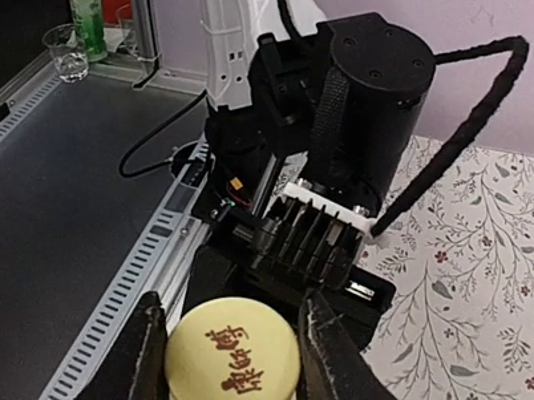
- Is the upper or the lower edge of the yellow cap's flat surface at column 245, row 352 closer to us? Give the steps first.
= Normal (right, down, forward): [0.10, -0.47, -0.88]
Result: lower
